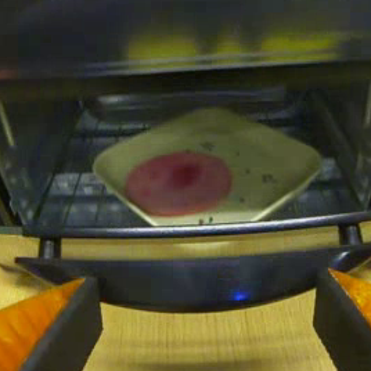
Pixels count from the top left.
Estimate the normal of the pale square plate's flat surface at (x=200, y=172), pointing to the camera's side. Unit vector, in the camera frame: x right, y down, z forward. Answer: (-0.09, -0.66, -0.75)
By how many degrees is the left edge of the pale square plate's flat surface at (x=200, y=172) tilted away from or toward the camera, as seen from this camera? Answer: away by 5 deg
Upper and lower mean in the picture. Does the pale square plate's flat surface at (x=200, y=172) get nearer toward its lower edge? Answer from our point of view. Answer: yes
